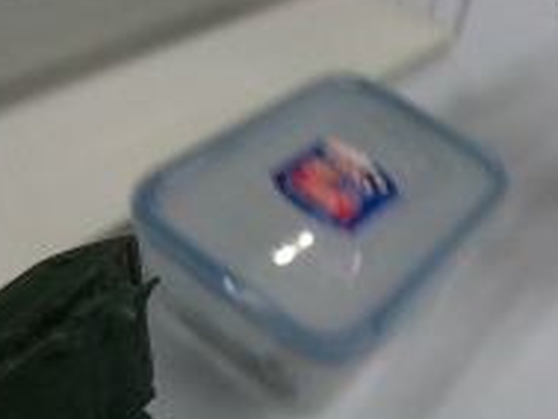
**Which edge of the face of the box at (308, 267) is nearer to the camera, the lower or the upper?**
the lower edge

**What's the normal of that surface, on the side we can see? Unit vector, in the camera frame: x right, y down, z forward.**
x=0.11, y=-0.69, z=-0.71

